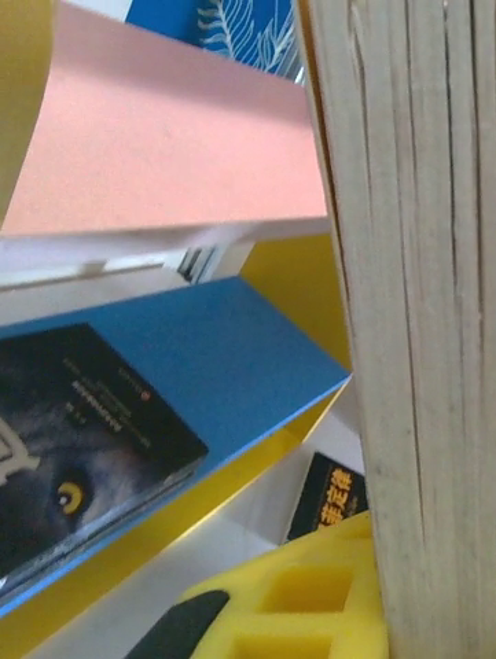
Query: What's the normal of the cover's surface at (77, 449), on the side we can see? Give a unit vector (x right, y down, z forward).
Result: x=0.47, y=-0.66, z=-0.58
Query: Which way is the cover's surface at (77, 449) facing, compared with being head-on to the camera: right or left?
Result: Right
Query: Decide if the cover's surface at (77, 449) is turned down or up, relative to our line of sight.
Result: Up
